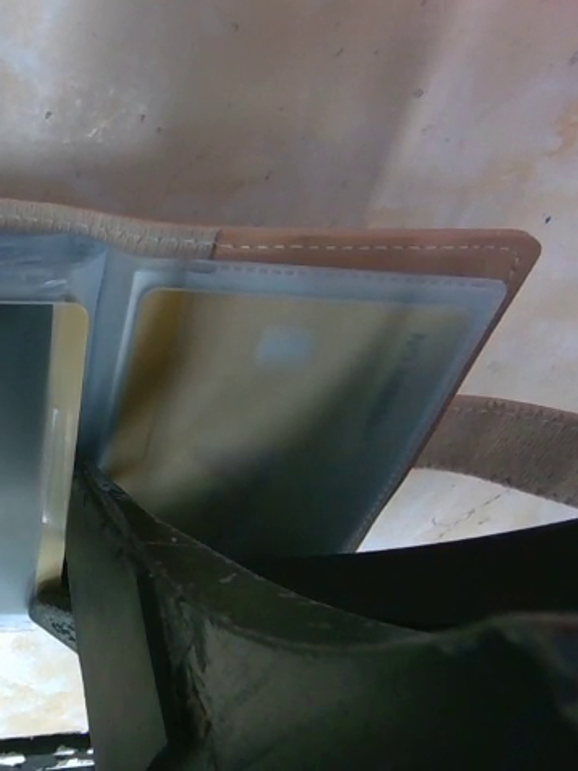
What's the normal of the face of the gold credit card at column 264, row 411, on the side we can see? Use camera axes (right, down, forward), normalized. x=0.30, y=0.57, z=-0.77
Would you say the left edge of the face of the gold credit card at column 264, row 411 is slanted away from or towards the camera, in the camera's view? Towards the camera
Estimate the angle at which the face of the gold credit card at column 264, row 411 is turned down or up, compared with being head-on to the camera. 38 deg down
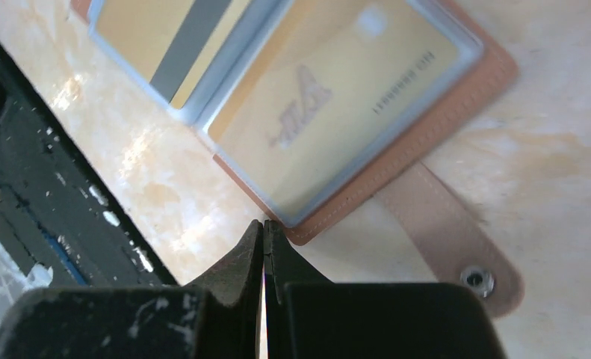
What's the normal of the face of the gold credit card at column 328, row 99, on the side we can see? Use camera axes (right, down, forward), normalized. x=-0.33, y=0.29, z=-0.90
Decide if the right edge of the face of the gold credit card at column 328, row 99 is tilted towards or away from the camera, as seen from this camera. Towards the camera
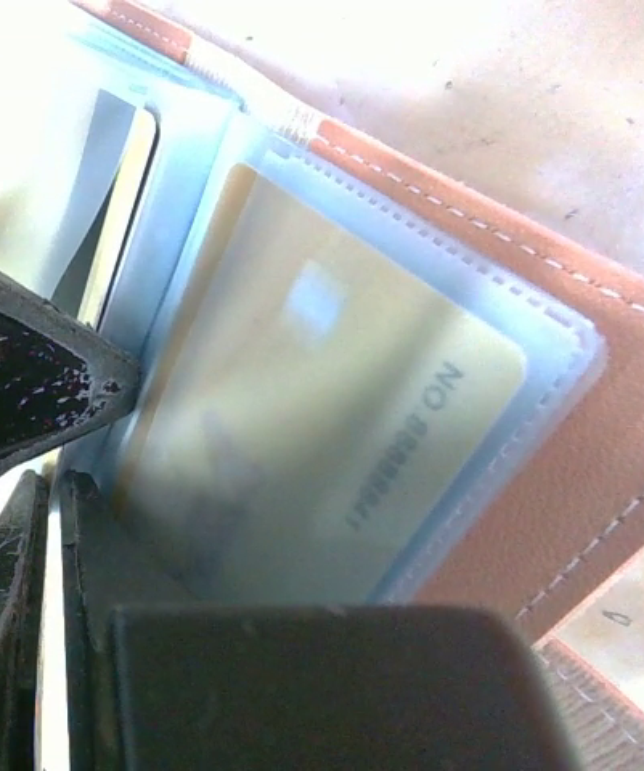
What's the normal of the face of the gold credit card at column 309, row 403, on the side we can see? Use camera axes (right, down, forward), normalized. x=-0.65, y=0.05, z=-0.76
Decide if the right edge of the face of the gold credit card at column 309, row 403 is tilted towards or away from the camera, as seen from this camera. Towards the camera
